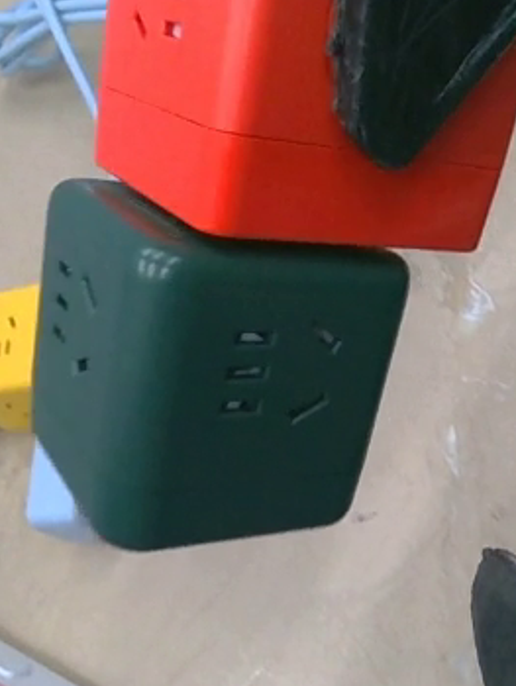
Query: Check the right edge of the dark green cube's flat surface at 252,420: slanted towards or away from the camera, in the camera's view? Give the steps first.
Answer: Normal (right, down, forward): [0.42, 0.34, -0.84]
Result: away from the camera
